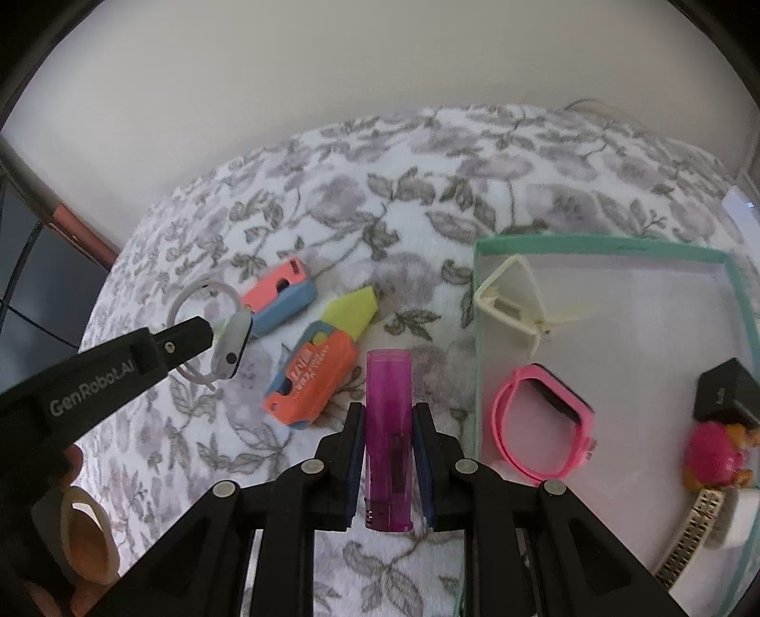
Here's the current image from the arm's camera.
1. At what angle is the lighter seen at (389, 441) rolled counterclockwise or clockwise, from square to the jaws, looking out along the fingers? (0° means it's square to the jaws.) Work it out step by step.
Ends: upper (392, 349); lower (386, 531)
Axis, lower to upper (right, down, forward): [0.04, -0.92, 0.39]
Fingers: [0.02, -0.17, 0.99]
Result: 2 degrees clockwise
